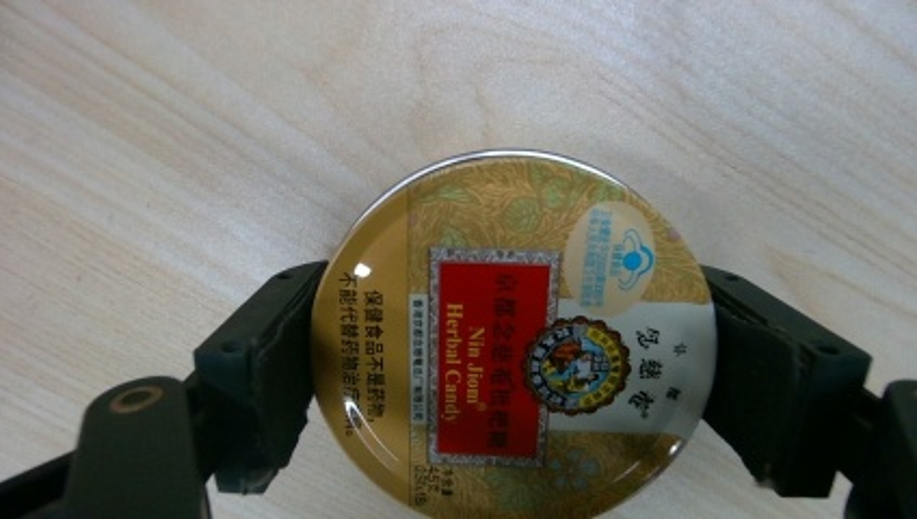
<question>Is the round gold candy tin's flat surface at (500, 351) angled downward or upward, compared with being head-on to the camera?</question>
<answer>Downward</answer>
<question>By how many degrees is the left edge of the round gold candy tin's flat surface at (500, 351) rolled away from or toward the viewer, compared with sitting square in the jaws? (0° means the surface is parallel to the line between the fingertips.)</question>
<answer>2 degrees away from the viewer</answer>
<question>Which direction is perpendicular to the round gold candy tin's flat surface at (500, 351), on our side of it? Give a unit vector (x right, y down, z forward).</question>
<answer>x=-0.02, y=0.20, z=-0.98</answer>
